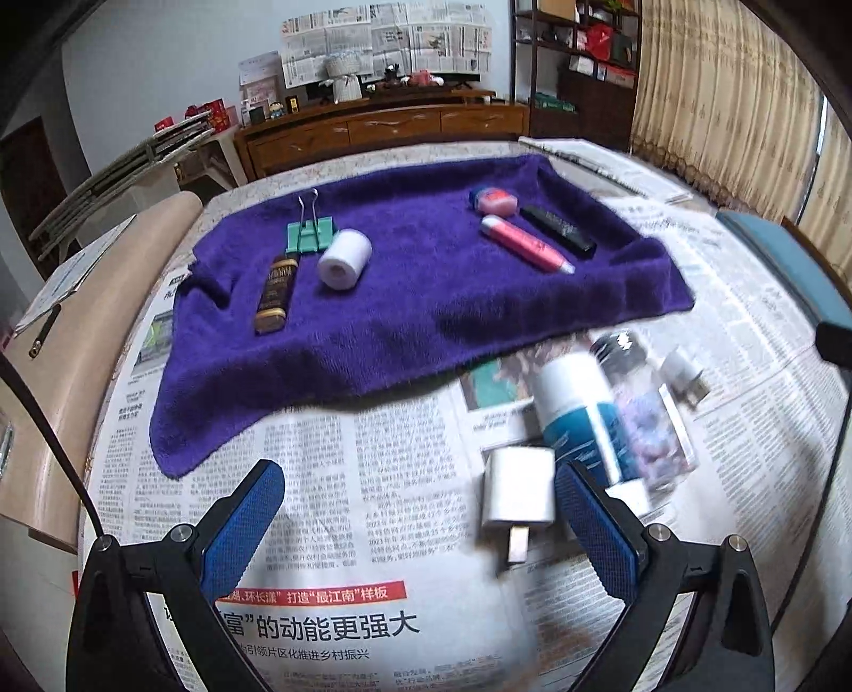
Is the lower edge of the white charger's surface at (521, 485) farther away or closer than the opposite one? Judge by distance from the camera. closer
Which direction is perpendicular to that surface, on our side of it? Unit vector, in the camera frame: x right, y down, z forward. [-0.04, -0.63, -0.77]
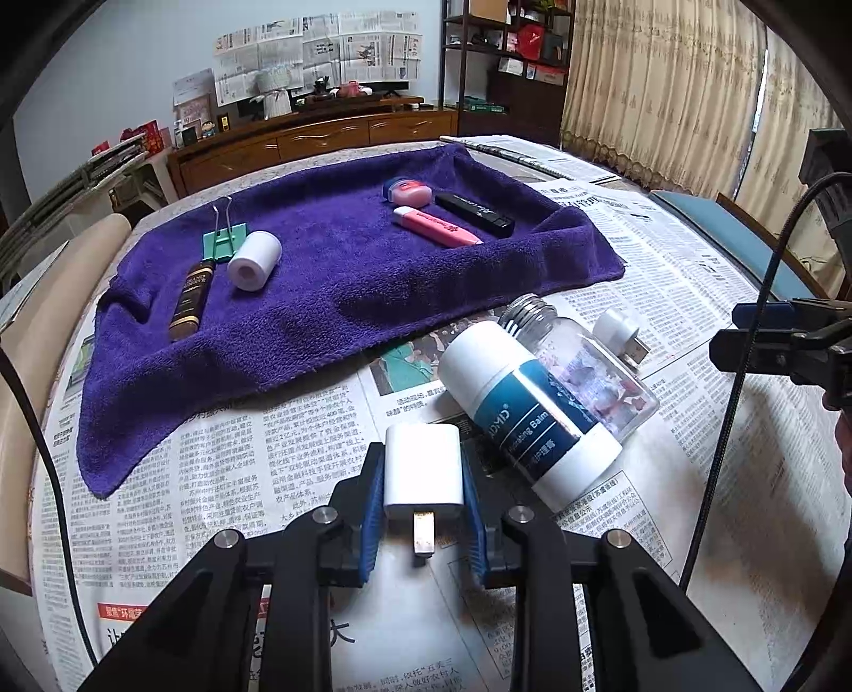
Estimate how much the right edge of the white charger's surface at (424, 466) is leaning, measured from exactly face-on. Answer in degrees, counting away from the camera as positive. 5
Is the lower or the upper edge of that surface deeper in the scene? the upper edge
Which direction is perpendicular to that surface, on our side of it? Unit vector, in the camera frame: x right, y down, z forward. [0.09, -0.64, -0.77]
